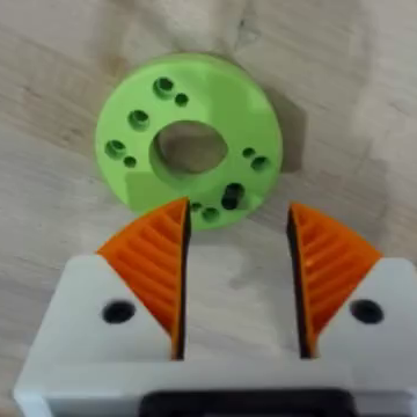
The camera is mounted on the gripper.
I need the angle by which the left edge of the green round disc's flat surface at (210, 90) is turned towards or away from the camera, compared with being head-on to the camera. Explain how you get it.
Normal (right, down, forward): x=-0.03, y=0.54, z=-0.84
Result: Away by 2°.
